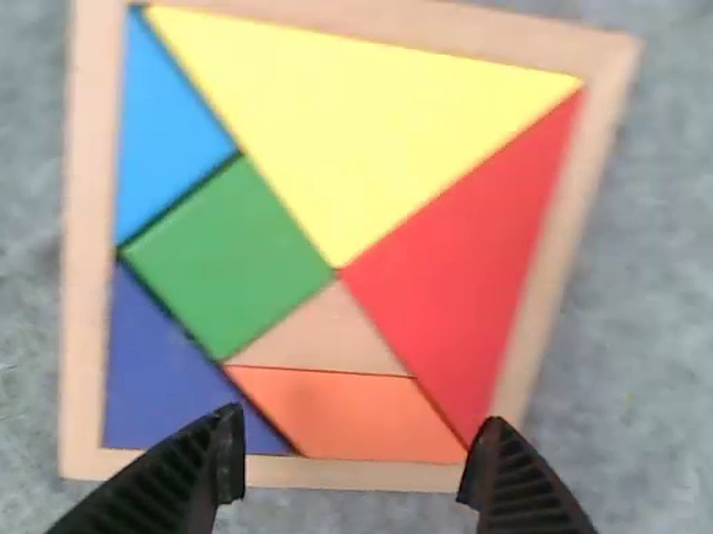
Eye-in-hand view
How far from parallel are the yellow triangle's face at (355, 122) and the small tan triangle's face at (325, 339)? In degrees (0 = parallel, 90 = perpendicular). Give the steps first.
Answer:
Normal (right, down, forward): [0.30, 0.25, -0.92]
Other normal: [0.33, 0.26, -0.91]
Result: 2°
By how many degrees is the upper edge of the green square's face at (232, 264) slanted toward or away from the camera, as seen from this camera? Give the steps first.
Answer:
Normal (right, down, forward): [0.29, 0.27, -0.92]
Result: 16° toward the camera
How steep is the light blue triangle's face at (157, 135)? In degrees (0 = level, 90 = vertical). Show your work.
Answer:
Normal (right, down, forward): [0.28, 0.25, -0.93]
Up: [0.30, 0.26, -0.92]
Result: 2°
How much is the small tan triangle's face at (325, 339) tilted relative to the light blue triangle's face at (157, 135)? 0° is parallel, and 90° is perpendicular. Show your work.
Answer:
Normal (right, down, forward): [0.33, 0.26, -0.91]
Other normal: [0.28, 0.25, -0.93]
Result: 3°
